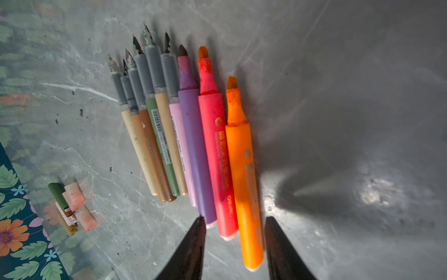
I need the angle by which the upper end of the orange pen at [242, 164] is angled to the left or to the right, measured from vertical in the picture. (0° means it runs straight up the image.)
7° left
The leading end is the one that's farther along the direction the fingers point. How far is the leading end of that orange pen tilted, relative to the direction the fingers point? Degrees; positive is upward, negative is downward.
73
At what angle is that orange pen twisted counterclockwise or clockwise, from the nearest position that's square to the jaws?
8° CCW
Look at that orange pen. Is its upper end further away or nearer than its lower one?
nearer
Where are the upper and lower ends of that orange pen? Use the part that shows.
[231, 76] and [255, 270]
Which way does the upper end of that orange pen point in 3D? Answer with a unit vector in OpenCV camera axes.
[-0.14, -0.97, -0.19]
